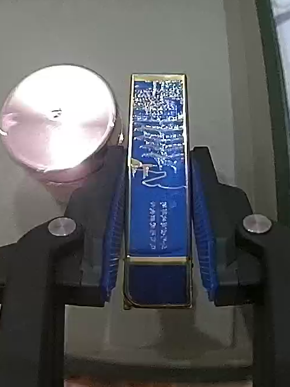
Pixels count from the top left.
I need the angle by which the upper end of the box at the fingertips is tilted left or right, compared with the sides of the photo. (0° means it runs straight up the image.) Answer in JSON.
{"direction": "none", "degrees": 0}
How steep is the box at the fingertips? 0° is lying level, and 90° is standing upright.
2°.
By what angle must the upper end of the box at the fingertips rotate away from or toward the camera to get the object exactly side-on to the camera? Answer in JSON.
{"turn": "toward", "degrees": 19}
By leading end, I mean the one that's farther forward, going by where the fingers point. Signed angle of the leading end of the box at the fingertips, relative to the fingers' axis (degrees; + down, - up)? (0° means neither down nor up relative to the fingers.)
-39
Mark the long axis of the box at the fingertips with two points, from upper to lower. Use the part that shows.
161,74 and 160,307
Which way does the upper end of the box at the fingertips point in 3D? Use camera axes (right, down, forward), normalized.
x=0.02, y=-0.96, z=0.28
